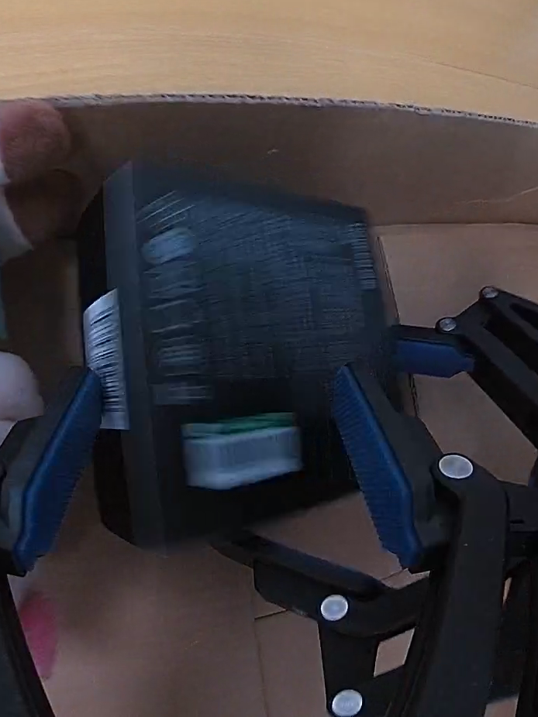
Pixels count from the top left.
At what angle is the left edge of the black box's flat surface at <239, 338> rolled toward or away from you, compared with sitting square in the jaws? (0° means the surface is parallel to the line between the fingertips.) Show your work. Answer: Normal (right, down, forward): [0.57, -0.15, -0.80]
Line between the fingertips: [0.99, -0.01, 0.12]
Result: 28 degrees toward
